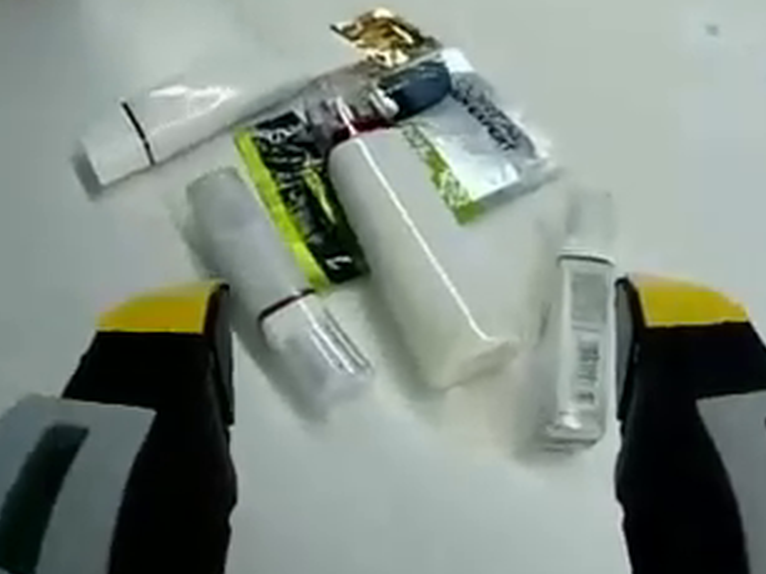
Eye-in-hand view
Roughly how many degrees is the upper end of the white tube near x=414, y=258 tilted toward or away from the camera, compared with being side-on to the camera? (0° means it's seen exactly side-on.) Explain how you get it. Ends: upper x=363, y=133; lower x=469, y=380
Axis, lower to upper (right, down, forward): (-0.33, -0.88, 0.34)
Result: away from the camera by 23°
